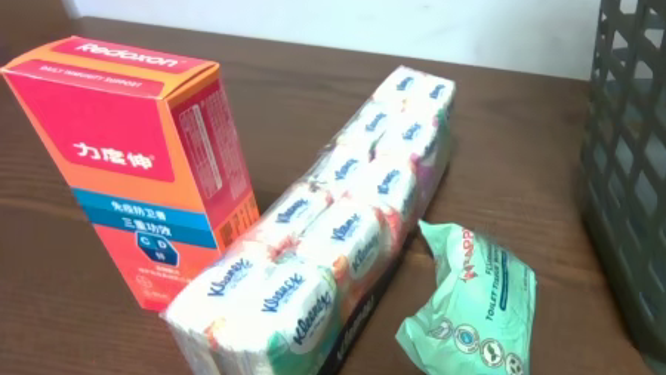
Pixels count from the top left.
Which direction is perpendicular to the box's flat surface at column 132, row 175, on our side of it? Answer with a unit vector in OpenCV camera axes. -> x=-0.35, y=0.59, z=-0.73
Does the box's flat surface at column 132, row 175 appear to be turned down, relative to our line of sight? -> Yep.
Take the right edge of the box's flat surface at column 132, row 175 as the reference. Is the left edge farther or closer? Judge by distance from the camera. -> Farther.
